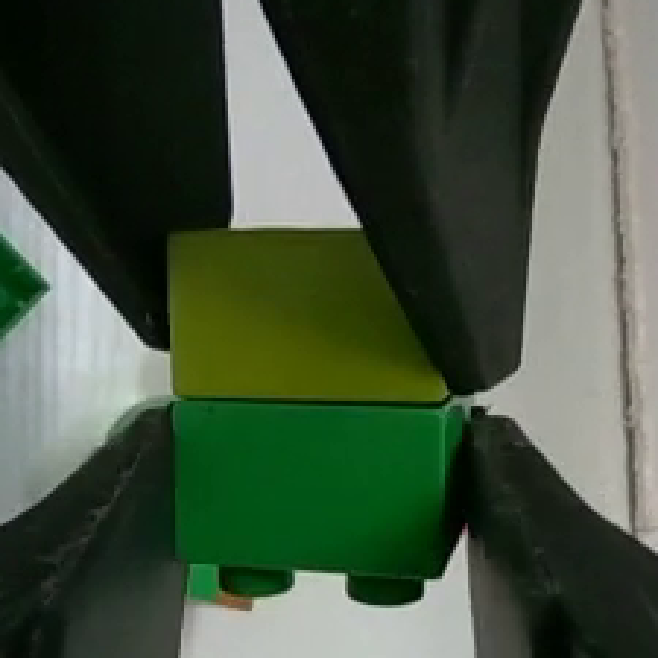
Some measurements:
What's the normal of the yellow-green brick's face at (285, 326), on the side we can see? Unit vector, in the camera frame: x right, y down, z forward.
(-0.23, 0.01, -0.97)
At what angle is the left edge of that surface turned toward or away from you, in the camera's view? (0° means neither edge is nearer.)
15 degrees away
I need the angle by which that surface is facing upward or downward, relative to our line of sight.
0 degrees
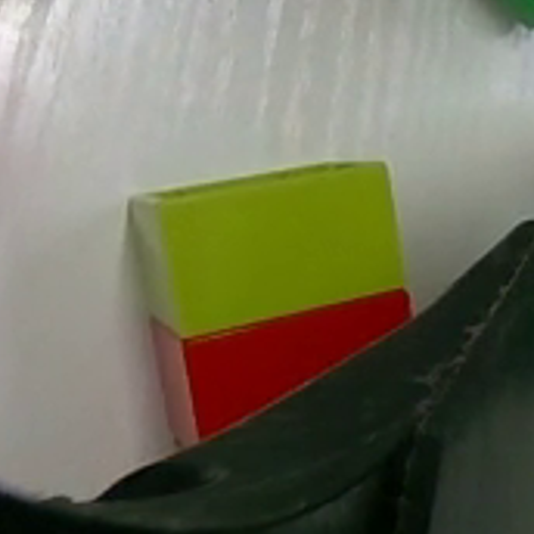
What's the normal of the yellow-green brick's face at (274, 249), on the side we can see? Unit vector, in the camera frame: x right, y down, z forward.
(0.18, 0.06, -0.98)
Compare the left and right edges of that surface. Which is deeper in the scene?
right
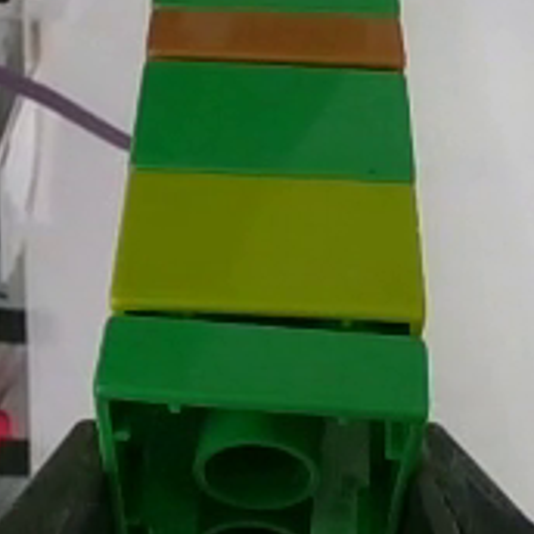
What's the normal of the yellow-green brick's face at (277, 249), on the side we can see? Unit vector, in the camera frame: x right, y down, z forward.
(0.03, -0.67, -0.75)
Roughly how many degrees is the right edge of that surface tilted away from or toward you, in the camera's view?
3 degrees away
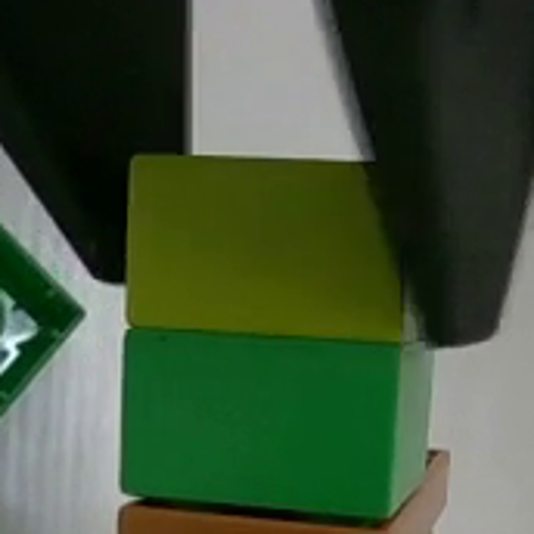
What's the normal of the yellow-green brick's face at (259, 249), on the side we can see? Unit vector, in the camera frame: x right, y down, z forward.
(-0.25, -0.06, -0.97)
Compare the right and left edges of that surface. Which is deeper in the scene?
left
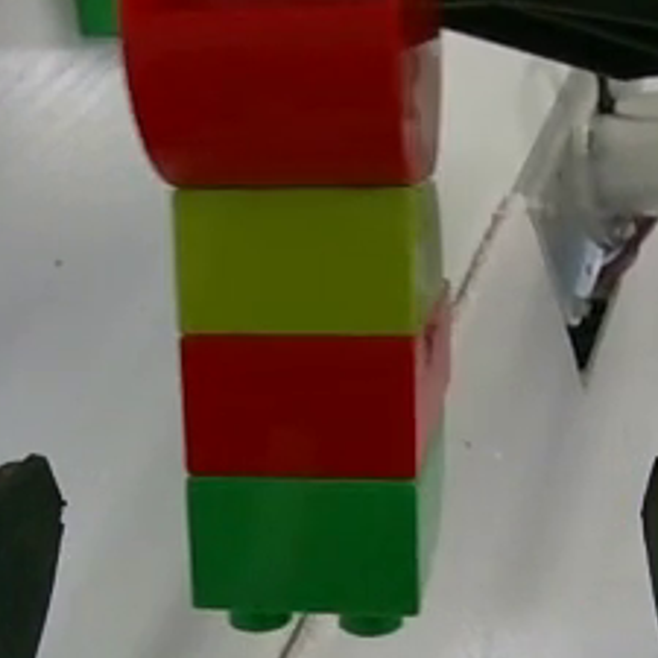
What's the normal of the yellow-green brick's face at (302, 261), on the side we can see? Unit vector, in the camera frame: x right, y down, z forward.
(-0.18, 0.18, -0.97)
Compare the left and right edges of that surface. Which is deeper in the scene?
left
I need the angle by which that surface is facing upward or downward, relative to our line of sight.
7 degrees down
